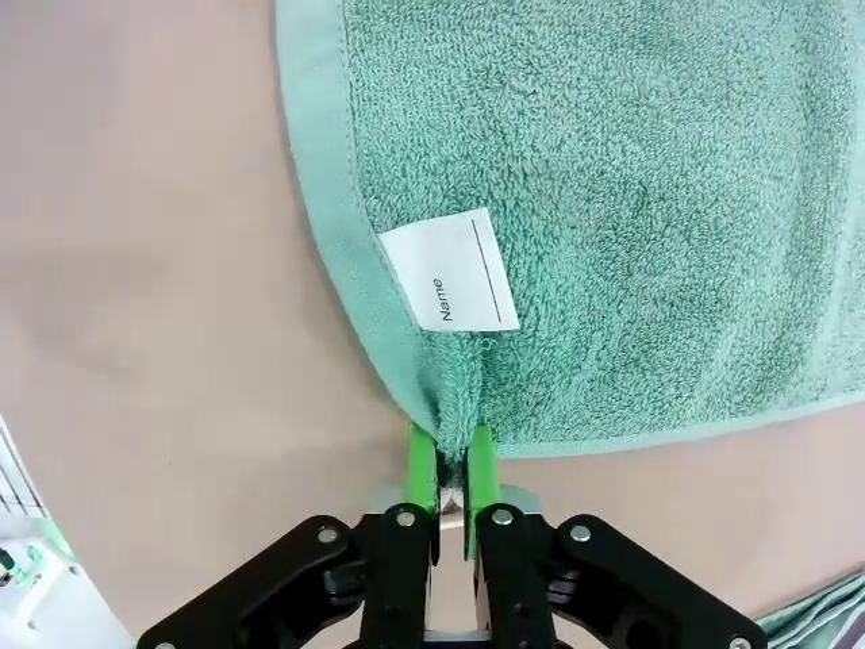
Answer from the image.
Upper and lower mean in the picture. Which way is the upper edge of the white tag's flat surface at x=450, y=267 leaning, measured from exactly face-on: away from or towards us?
Towards us

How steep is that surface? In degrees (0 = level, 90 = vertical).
11 deg

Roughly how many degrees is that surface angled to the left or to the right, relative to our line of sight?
To the left by 4 deg

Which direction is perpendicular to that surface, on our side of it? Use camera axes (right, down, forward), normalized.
x=-0.10, y=0.26, z=-0.96

